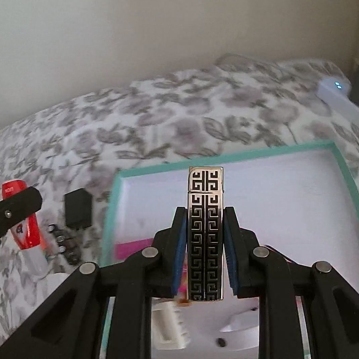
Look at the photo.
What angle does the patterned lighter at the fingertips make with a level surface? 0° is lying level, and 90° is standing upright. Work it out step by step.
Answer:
Ends: lower column 204, row 300; upper column 206, row 167
Axis, upper to lower (right, down, forward): [-0.05, 0.97, -0.24]
Up: [-0.27, -0.51, -0.82]
Result: 16 degrees
